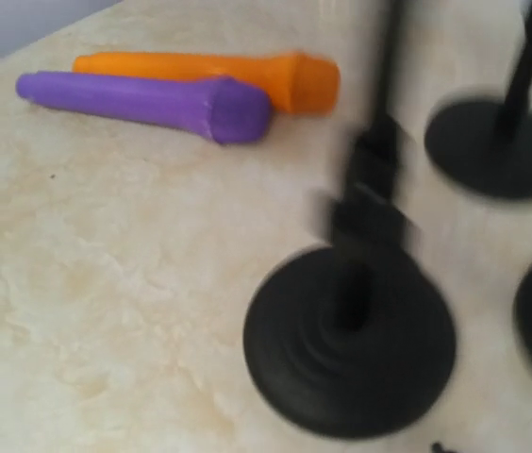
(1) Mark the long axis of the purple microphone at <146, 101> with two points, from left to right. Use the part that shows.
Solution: <16, 86> and <271, 118>
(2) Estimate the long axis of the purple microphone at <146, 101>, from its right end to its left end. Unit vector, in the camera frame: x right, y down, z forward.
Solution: [-0.91, -0.22, 0.35]
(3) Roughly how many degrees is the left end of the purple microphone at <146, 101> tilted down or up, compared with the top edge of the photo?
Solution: Up by 7°.
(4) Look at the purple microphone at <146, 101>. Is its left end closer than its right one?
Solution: No.
